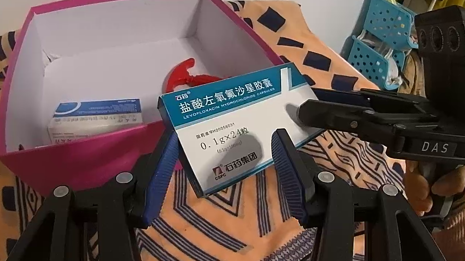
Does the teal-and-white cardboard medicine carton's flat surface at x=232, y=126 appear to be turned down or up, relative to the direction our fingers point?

Up.

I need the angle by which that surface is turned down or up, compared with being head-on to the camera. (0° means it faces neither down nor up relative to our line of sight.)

Up by 12 degrees.

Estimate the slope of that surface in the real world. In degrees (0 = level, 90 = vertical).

24 degrees.

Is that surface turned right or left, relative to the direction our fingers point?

Right.

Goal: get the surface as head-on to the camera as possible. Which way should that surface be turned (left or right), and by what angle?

Turn it left by 19 degrees.

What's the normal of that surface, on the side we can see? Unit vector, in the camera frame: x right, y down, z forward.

x=0.32, y=-0.17, z=-0.93

